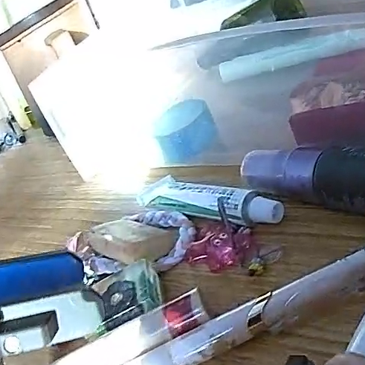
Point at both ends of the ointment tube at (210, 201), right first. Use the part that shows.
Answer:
(284, 213) and (137, 190)
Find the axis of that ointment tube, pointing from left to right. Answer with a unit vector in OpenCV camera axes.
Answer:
(0.65, 0.08, -0.75)
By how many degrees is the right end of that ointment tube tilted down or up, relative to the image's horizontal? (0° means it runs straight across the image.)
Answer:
down by 9°
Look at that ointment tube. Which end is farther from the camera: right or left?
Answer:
left
